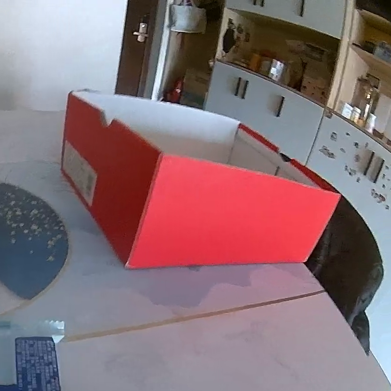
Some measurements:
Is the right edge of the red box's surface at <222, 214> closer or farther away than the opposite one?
farther away
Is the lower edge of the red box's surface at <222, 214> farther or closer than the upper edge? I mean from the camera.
farther
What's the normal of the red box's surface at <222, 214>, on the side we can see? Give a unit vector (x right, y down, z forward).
(0.51, 0.53, -0.68)
